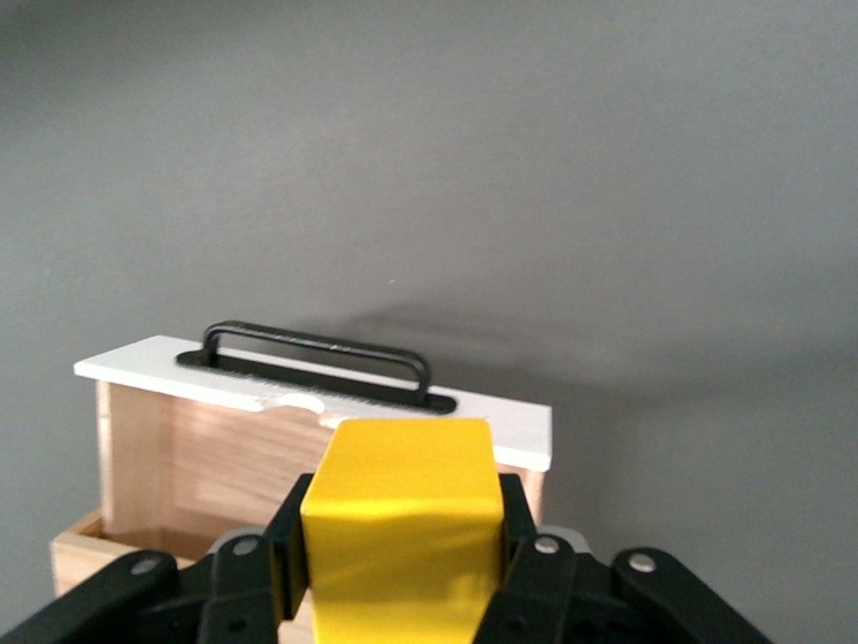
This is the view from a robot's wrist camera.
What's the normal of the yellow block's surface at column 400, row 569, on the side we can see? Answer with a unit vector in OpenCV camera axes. [-0.02, 0.24, -0.97]
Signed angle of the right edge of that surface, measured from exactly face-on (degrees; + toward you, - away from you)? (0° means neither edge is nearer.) 5
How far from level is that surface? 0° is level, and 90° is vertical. 10 degrees
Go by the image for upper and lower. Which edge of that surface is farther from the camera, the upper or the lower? lower
